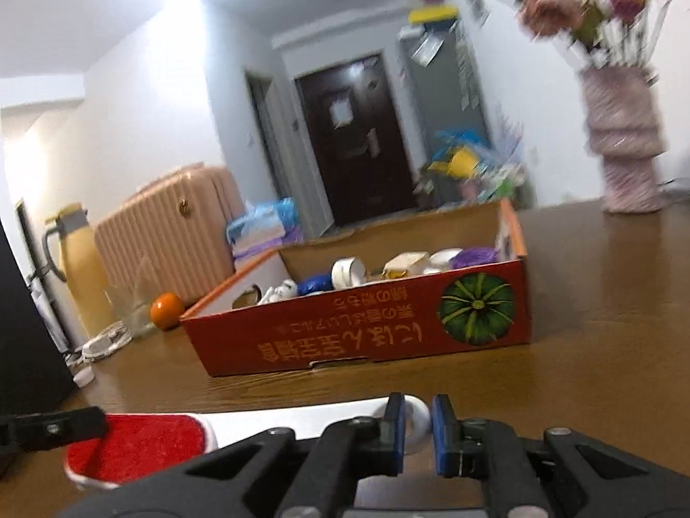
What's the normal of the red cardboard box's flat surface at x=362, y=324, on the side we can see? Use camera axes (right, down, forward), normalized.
[-0.29, 0.37, -0.88]
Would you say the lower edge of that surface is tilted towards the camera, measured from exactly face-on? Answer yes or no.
no
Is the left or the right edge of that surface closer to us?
right
